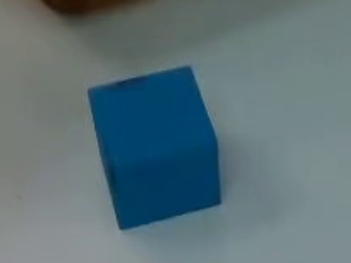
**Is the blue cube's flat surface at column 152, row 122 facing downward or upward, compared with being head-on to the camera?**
Upward

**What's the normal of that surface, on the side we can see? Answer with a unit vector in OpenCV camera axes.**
[-0.07, -0.65, -0.76]

